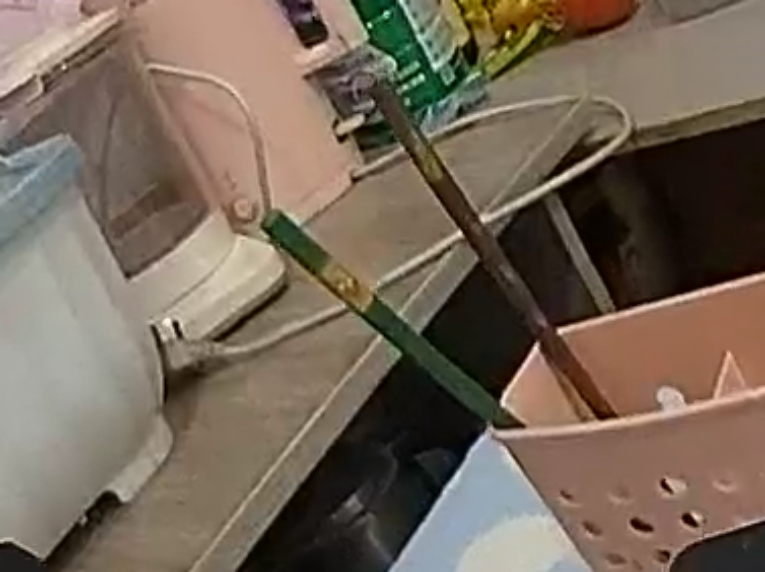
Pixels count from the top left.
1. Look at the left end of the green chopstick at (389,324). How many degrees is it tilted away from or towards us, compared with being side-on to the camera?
towards by 26°
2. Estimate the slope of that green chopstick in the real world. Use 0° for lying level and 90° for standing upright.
74°
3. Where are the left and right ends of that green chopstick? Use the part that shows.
(265,214) and (517,430)
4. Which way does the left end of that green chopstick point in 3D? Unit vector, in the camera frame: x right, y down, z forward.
[-0.69, -0.59, -0.41]
